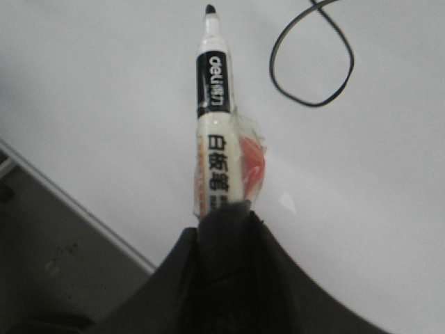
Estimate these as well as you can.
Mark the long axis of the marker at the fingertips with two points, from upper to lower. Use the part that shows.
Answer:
column 211, row 5 and column 220, row 216
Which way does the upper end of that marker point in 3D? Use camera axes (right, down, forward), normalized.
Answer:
[-0.04, -0.94, 0.34]
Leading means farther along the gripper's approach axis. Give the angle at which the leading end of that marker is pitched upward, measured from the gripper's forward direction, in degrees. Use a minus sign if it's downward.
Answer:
49
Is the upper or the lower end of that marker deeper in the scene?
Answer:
Upper
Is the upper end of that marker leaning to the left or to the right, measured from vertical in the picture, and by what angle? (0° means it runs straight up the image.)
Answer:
2 deg left
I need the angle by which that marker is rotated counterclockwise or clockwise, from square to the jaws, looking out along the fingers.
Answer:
2 deg CCW
